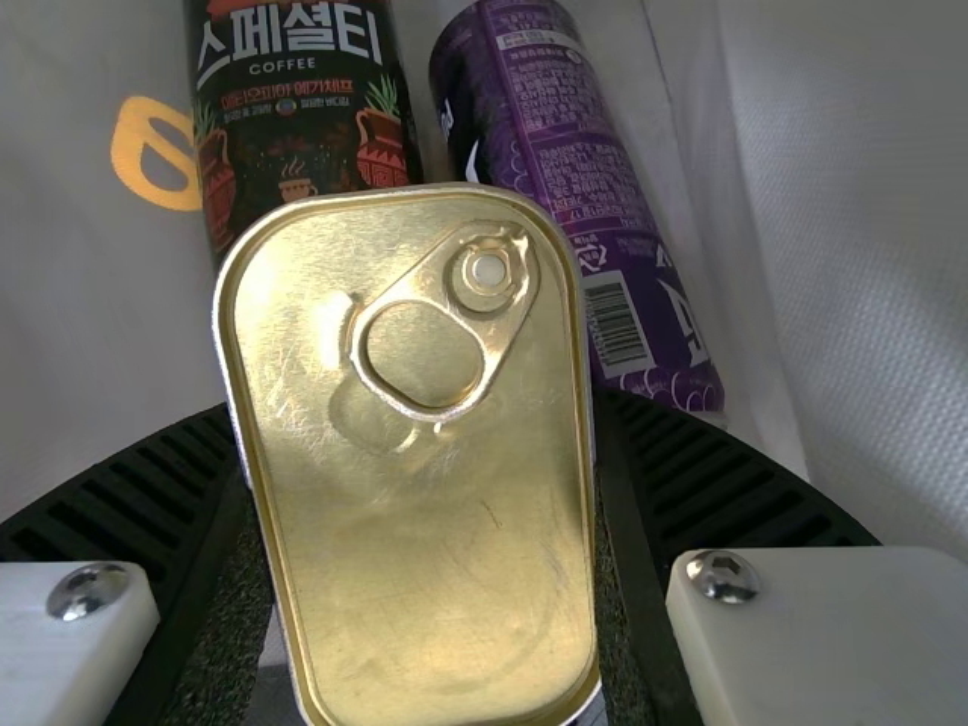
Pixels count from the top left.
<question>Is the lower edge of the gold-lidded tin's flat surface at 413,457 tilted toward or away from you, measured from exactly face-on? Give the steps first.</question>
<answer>Normal (right, down, forward): [0.09, 0.16, -0.98]
Result: Away from me</answer>
